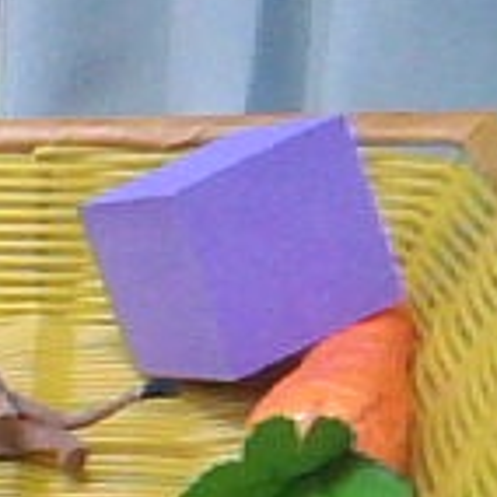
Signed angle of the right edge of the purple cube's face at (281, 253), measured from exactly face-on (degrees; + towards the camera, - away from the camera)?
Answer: -33
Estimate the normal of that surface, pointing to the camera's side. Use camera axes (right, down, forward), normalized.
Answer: [0.53, -0.04, -0.85]
